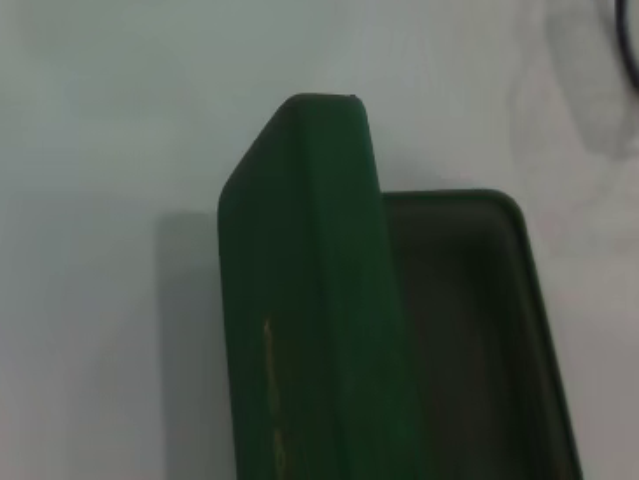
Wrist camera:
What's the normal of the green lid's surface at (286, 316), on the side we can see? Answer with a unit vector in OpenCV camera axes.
[-0.95, -0.01, -0.32]
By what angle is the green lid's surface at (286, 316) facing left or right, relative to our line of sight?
73° left
